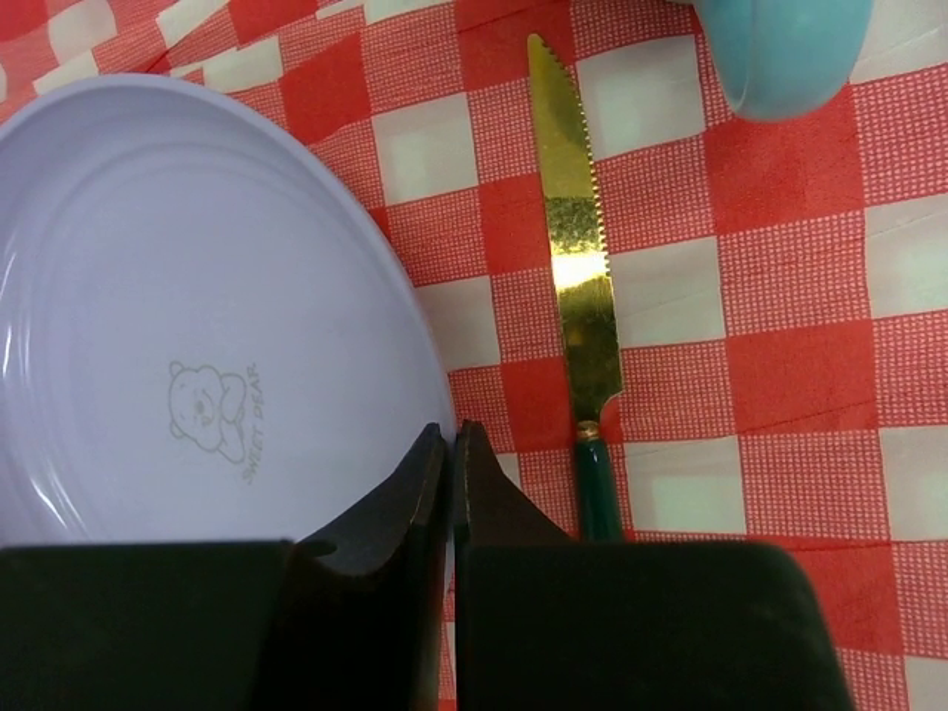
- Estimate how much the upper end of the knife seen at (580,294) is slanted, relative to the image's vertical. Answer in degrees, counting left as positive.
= 6
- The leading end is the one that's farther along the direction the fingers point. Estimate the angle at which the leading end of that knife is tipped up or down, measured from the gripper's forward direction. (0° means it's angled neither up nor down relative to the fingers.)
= Up by 44 degrees.
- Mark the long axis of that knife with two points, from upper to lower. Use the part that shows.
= (551,31) and (606,540)
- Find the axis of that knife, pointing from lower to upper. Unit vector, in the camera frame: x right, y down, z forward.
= x=-0.12, y=-0.99, z=-0.06
